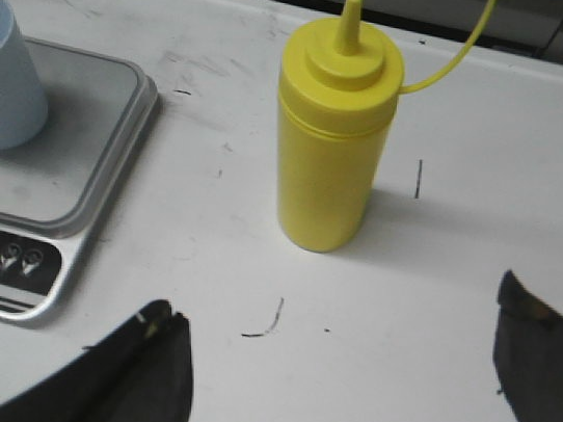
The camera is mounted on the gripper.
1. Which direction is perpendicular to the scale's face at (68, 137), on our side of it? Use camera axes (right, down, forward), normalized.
x=0.04, y=-0.45, z=-0.89
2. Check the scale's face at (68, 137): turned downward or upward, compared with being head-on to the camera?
Up
